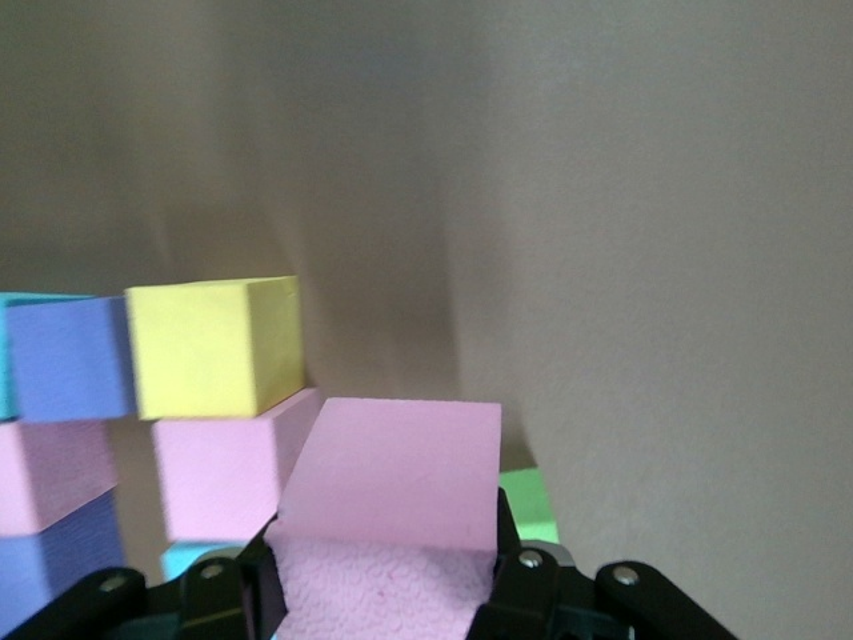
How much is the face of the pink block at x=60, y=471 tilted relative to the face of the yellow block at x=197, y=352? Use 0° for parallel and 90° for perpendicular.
88°.
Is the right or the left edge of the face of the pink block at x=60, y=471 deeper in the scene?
The right edge.
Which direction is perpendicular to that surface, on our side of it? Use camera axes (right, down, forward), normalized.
(0.98, -0.12, -0.14)
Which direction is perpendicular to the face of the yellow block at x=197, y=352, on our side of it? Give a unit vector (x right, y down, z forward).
(-0.15, 0.10, -0.98)
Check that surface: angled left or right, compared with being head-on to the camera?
Left.
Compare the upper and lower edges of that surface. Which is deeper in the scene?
The lower edge.
